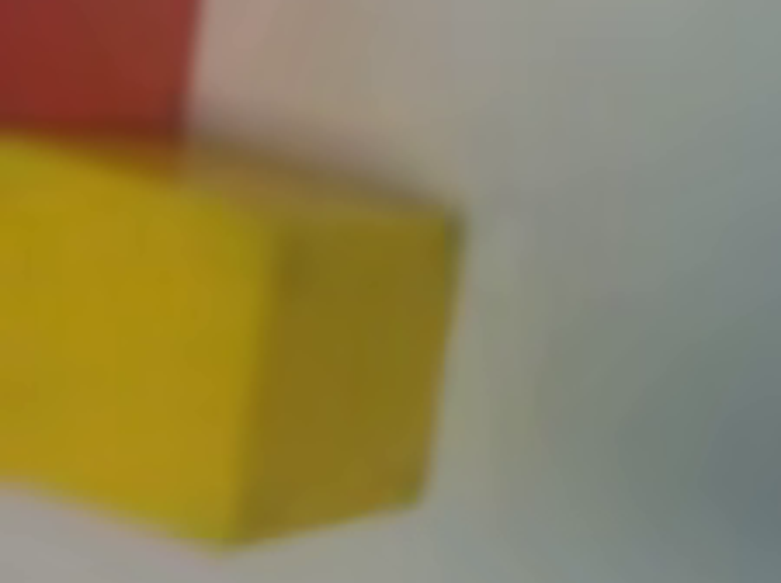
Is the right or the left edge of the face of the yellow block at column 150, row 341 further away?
the left edge

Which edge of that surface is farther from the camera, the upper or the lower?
the lower edge

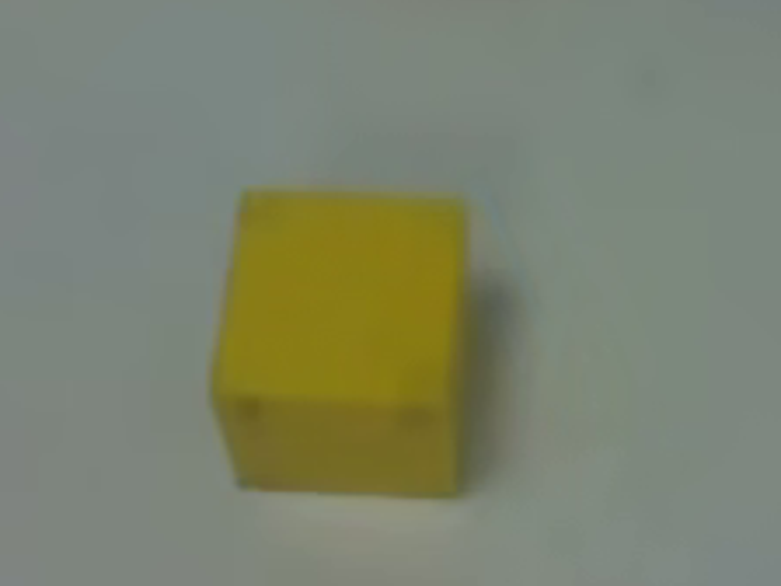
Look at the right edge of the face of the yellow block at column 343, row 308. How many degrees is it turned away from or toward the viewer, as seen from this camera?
4 deg toward the viewer

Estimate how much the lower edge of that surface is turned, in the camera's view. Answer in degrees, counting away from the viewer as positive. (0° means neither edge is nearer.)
-27

